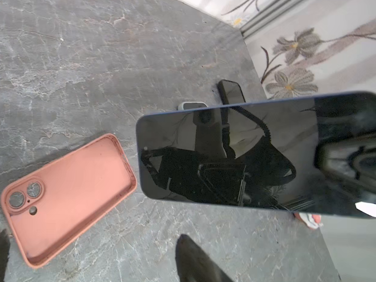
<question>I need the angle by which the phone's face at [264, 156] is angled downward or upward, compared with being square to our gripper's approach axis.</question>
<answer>up by 24 degrees</answer>
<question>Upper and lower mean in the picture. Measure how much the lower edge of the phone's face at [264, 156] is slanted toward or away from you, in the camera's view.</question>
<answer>away by 9 degrees</answer>
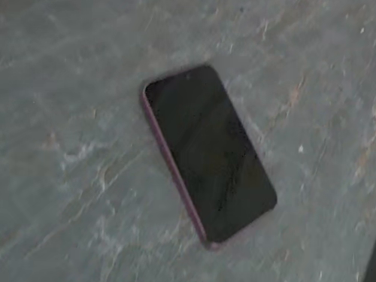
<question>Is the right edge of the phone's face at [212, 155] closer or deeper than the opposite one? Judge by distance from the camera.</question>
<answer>deeper</answer>
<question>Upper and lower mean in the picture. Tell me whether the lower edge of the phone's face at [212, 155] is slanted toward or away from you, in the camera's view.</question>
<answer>toward</answer>
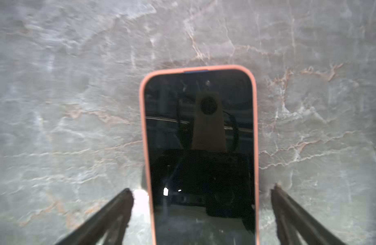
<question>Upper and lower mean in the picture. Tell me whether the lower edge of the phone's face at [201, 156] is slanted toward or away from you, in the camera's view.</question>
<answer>away</answer>
